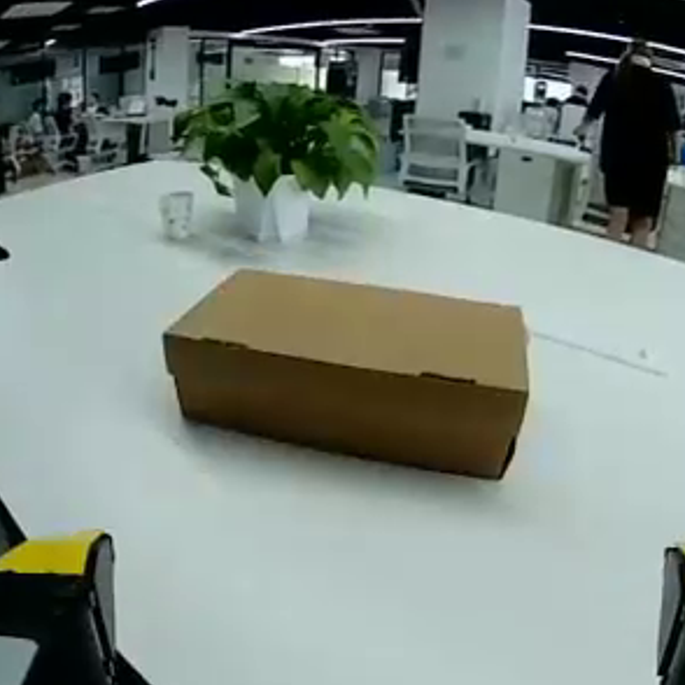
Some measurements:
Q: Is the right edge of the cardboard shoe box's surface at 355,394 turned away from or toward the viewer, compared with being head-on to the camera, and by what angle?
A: 18 deg toward the viewer
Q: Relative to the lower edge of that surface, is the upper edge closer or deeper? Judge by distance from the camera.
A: Closer
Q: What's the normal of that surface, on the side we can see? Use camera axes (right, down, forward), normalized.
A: x=-0.27, y=0.49, z=-0.83
